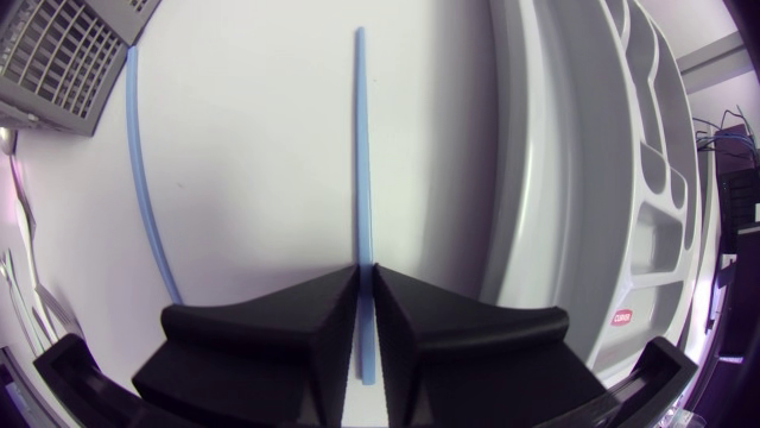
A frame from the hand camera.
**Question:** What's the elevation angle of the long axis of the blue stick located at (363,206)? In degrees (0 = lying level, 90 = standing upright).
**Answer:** 3 degrees

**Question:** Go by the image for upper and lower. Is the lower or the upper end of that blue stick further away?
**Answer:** upper

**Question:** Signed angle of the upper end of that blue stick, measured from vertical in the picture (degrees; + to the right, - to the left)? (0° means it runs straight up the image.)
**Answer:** -1

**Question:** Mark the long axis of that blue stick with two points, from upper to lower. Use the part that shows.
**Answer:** (360,27) and (368,384)

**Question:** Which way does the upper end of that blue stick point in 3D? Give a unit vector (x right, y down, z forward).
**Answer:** [-0.03, -1.00, 0.08]

